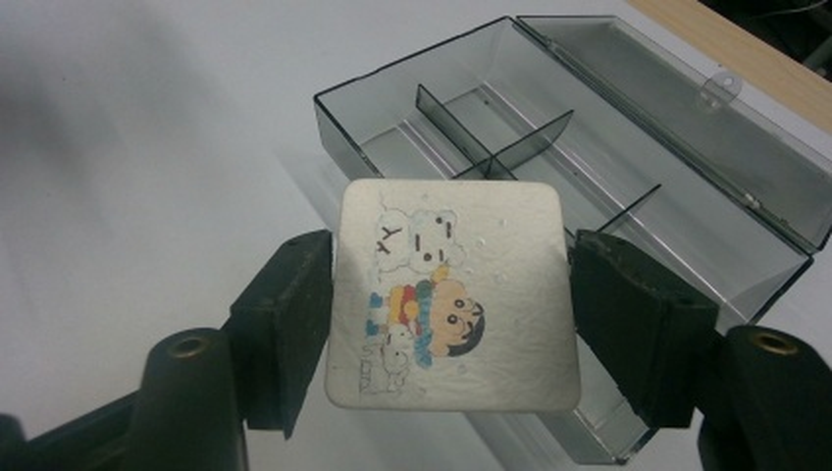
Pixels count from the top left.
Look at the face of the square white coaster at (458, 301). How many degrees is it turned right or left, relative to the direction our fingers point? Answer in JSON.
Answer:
{"direction": "none", "degrees": 0}
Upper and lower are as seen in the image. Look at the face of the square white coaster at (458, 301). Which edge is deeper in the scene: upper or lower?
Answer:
Upper.
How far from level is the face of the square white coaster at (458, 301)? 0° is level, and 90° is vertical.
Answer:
10 degrees.
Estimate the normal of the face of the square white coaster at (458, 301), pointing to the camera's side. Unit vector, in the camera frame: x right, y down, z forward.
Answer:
(0.01, -0.35, -0.94)
